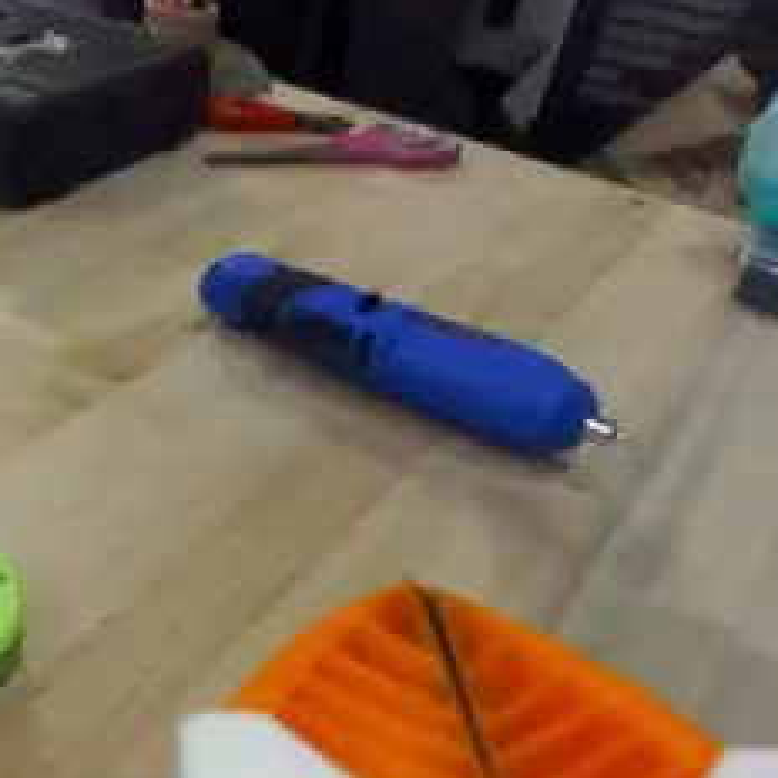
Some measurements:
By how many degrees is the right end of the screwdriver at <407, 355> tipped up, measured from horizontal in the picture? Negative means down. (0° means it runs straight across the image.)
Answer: -22
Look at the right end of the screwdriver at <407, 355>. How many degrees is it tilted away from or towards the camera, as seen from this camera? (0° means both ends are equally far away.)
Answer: towards by 19°
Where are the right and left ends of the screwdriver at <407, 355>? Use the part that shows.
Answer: <620, 443> and <204, 271>
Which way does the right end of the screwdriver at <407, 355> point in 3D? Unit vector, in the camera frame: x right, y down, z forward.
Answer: x=0.86, y=0.39, z=-0.32
